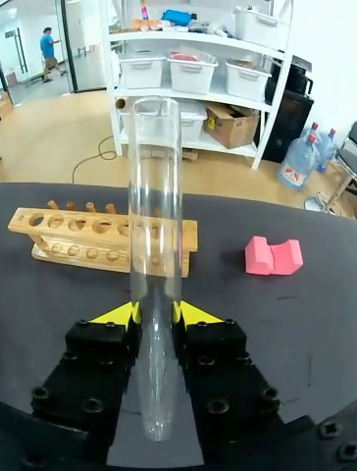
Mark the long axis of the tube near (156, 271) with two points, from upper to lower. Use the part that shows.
(156, 97) and (159, 441)
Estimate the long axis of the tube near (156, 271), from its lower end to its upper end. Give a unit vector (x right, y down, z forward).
(-0.01, -1.00, 0.02)
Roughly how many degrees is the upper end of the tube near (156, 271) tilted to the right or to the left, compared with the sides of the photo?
0 degrees
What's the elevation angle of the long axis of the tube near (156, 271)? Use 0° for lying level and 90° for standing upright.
30 degrees
